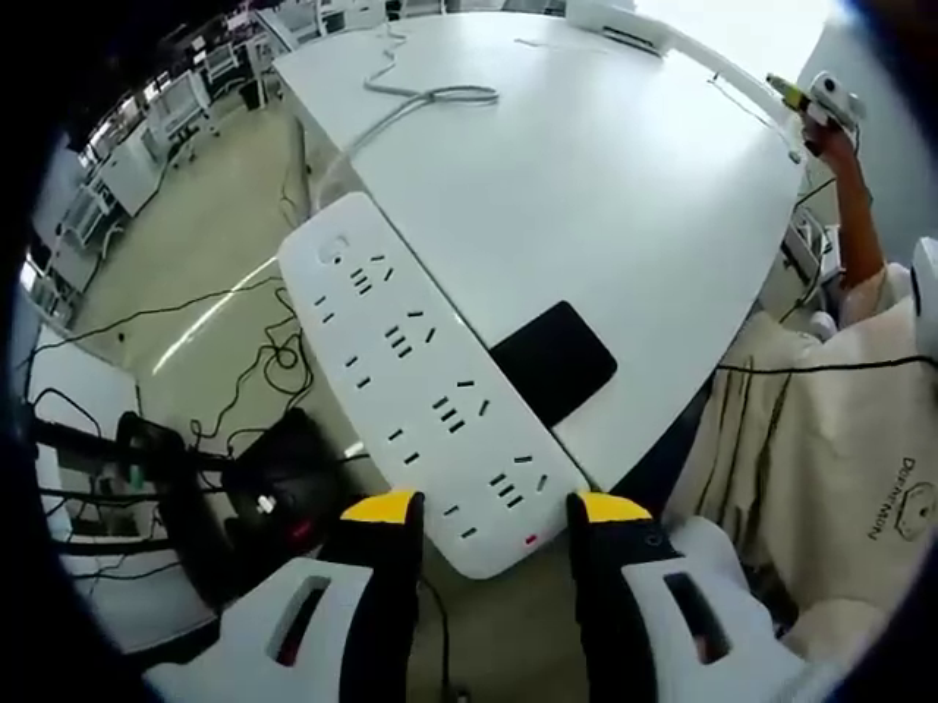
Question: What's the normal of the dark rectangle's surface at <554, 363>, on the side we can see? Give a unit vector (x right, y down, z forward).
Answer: [0.01, -0.32, -0.95]

